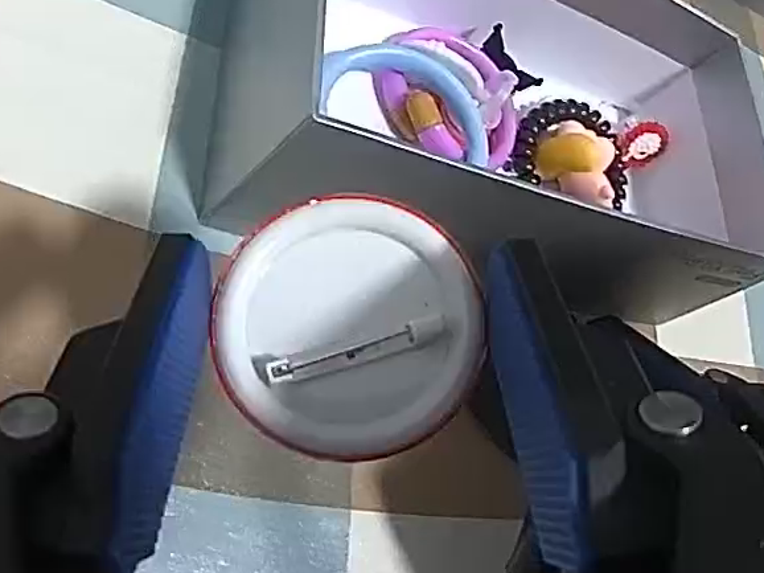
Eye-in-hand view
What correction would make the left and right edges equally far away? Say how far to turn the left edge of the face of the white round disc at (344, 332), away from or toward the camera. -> Turn it toward the camera by 2 degrees
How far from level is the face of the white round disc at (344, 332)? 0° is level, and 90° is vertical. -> 33 degrees
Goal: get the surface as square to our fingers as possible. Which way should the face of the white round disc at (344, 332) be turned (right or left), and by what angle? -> Turn it right by 4 degrees
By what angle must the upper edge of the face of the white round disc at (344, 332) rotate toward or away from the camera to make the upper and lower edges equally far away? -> Turn it toward the camera by 6 degrees
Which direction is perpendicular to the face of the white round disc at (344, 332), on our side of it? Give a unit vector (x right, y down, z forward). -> [0.01, -0.16, -0.99]
